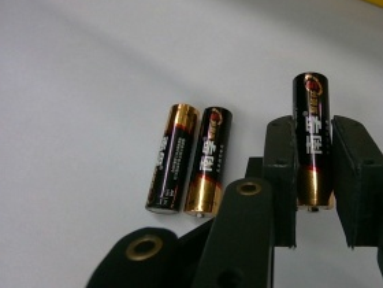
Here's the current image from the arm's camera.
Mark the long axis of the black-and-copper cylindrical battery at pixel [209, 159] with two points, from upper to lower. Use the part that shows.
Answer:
[216, 106] and [202, 215]
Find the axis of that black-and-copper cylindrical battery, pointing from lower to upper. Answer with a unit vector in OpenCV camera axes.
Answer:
x=0.14, y=-0.94, z=0.32
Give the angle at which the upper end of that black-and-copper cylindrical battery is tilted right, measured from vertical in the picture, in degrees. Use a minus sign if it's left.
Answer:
7
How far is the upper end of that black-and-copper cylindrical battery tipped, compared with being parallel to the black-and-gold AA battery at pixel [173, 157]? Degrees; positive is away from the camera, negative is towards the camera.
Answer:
0
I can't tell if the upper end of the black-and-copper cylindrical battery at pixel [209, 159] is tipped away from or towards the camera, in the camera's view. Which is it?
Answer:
Away
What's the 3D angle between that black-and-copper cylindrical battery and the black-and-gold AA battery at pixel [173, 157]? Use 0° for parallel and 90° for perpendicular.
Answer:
2°
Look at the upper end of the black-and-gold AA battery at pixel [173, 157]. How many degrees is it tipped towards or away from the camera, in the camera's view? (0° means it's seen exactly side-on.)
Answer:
Away by 16°
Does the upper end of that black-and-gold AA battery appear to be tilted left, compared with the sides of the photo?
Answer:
No
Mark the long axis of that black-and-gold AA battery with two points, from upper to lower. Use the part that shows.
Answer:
[185, 104] and [161, 213]
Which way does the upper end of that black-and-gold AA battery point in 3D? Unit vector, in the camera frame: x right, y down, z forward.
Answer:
x=0.17, y=-0.93, z=0.32
